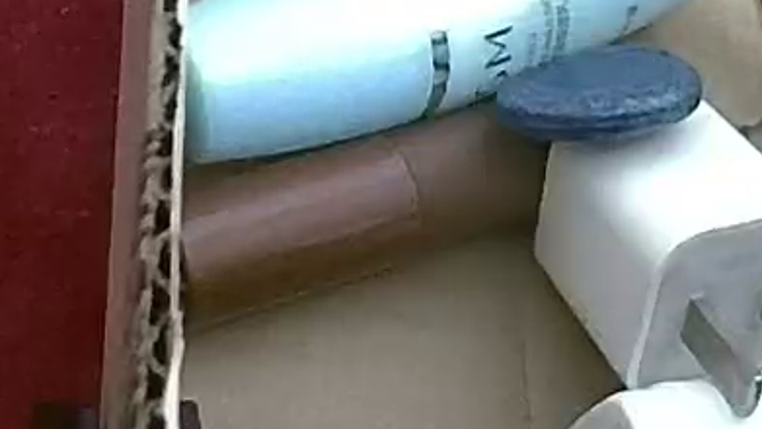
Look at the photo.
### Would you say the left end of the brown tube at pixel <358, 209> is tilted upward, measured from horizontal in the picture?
No.

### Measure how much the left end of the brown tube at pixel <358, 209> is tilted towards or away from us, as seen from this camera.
Towards us by 20°.

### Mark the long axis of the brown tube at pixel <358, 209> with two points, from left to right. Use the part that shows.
<172, 266> and <542, 149>

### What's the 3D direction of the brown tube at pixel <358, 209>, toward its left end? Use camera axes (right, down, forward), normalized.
x=-0.89, y=0.28, z=-0.36

